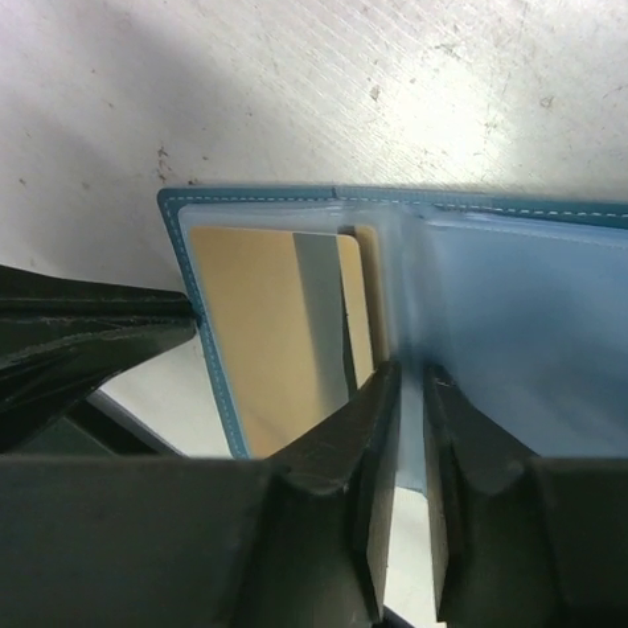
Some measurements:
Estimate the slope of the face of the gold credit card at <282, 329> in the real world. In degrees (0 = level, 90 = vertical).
4°
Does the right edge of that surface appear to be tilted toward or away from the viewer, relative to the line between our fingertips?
Toward
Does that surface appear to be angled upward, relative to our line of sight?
No
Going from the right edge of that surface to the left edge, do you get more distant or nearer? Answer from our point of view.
More distant
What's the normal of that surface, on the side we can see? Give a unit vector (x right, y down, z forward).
(-0.54, 0.42, -0.73)
